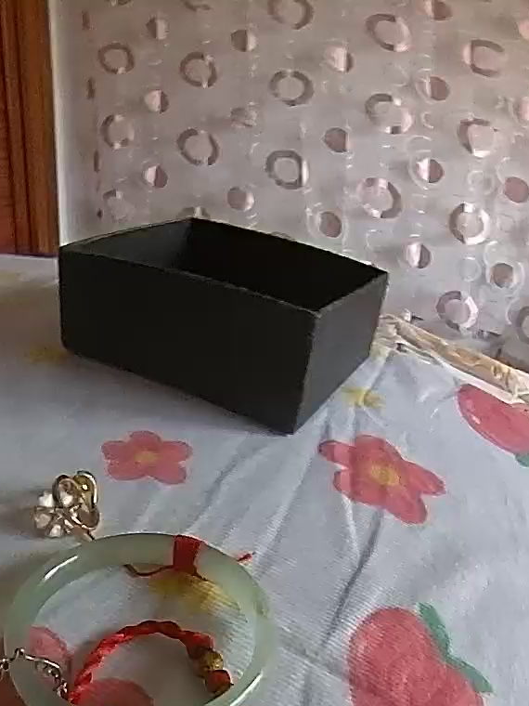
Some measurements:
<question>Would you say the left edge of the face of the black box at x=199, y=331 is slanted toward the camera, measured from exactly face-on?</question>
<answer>no</answer>
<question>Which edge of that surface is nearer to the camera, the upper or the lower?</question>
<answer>the upper edge</answer>
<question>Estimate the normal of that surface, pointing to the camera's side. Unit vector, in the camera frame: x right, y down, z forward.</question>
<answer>(-0.41, 0.29, -0.86)</answer>
